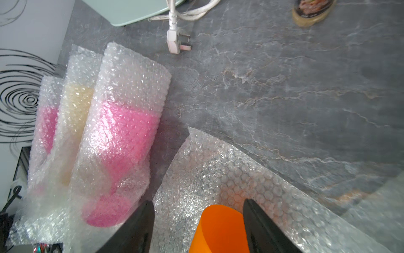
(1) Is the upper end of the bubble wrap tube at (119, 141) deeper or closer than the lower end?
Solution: Closer.
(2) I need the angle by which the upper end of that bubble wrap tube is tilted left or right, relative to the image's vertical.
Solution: Right by 11 deg.
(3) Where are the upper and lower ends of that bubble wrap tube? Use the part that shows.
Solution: (137, 52) and (96, 251)
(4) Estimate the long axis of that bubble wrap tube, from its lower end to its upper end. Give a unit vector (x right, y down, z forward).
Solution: (0.30, -0.94, -0.17)
